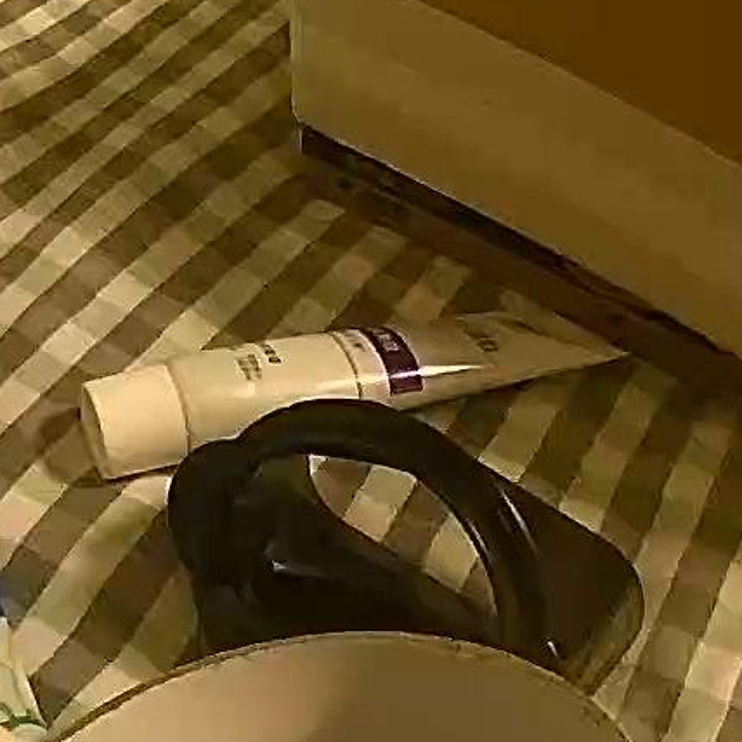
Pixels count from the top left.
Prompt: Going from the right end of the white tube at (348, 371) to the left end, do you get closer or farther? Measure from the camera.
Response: closer

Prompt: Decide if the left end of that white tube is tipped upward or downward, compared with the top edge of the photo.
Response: down

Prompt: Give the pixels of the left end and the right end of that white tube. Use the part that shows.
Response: (82, 417) and (616, 337)

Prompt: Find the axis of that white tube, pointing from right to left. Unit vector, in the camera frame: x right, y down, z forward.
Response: x=-0.90, y=0.14, z=-0.41

